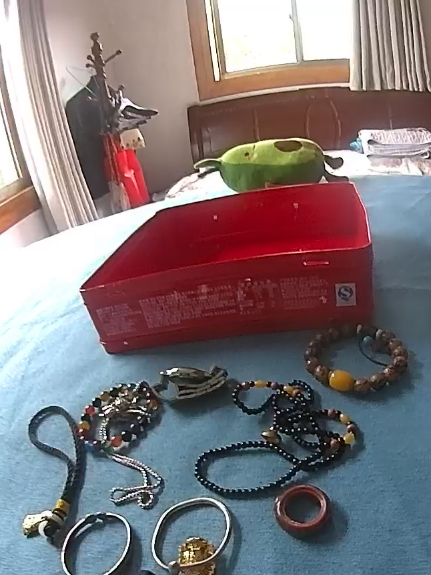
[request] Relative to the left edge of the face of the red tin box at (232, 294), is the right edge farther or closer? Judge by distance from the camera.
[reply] closer
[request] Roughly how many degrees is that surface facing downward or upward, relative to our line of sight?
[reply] 27° down
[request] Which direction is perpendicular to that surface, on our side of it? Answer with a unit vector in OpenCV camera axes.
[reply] x=-0.21, y=0.44, z=-0.87
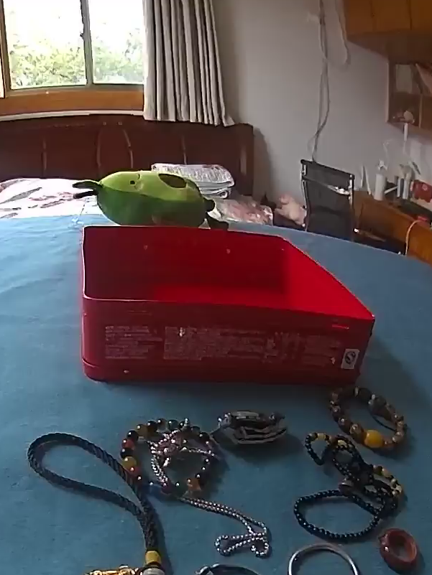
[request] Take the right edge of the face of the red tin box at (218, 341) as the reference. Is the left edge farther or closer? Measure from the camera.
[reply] closer
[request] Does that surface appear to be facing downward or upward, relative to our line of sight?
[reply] down
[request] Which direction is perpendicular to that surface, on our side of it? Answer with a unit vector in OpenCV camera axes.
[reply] x=0.25, y=0.35, z=-0.90
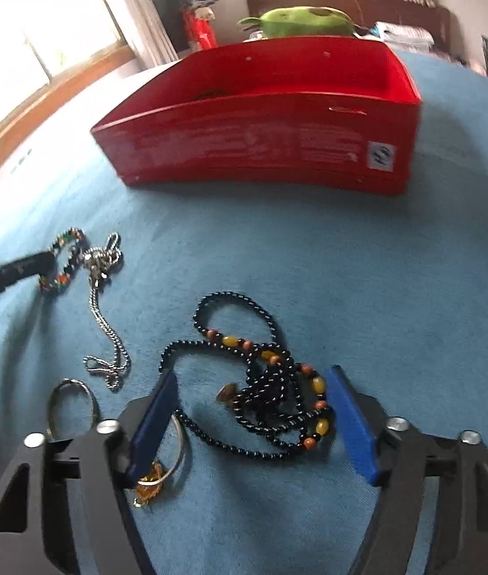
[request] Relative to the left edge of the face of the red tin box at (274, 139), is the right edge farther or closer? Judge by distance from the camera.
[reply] closer
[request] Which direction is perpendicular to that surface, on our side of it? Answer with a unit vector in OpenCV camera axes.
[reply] x=-0.30, y=0.85, z=-0.43
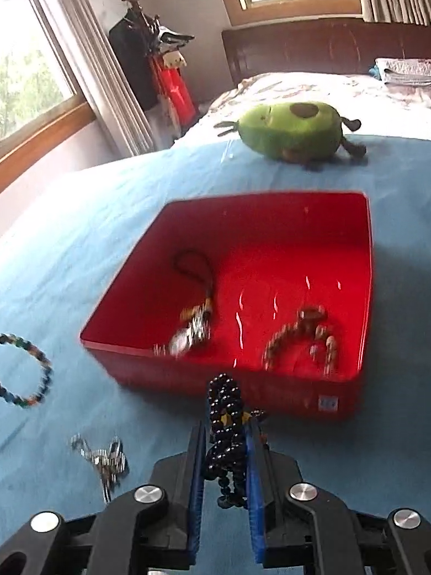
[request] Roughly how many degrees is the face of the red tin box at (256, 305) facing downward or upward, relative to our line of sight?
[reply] 42° up
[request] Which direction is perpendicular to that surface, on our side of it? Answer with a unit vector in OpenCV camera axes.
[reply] x=-0.28, y=-0.69, z=-0.66
